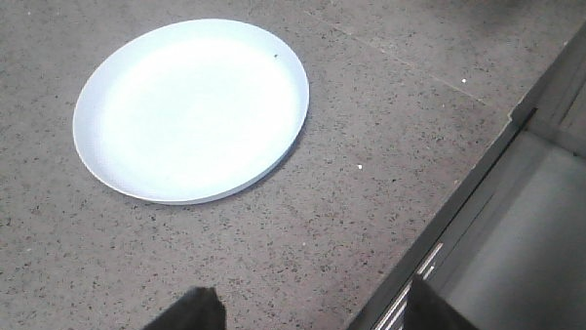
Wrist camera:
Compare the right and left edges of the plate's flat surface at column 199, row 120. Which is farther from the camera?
left
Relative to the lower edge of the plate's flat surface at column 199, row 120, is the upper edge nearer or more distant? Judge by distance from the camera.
more distant
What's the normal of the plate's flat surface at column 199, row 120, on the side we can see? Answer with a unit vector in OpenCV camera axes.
(-0.10, -0.57, -0.82)
